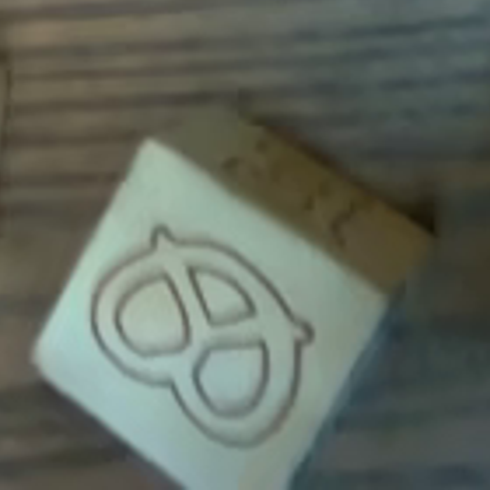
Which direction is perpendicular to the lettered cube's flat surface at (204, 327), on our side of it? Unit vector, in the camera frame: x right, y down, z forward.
x=-0.28, y=0.21, z=-0.94

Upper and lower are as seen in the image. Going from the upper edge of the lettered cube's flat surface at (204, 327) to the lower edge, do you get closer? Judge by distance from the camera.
no

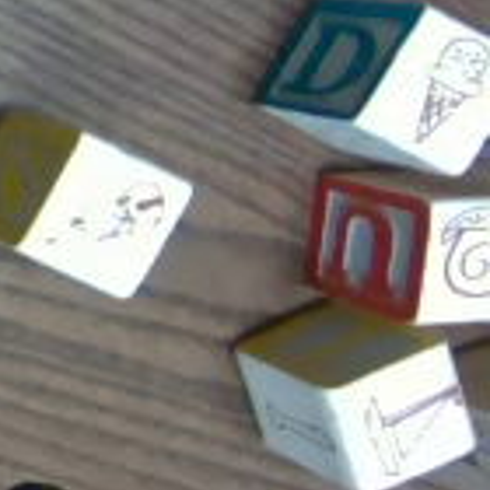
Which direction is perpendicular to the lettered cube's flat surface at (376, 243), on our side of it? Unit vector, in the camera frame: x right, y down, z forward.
x=-0.76, y=0.03, z=-0.65

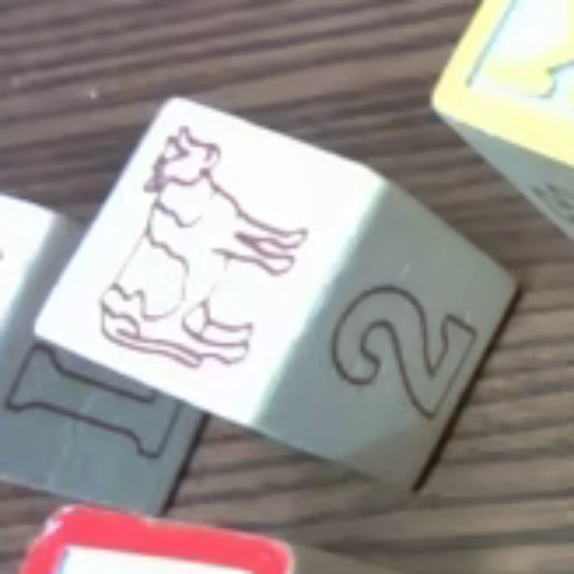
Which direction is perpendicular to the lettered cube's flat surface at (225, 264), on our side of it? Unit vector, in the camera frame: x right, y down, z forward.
x=-0.60, y=-0.38, z=-0.70

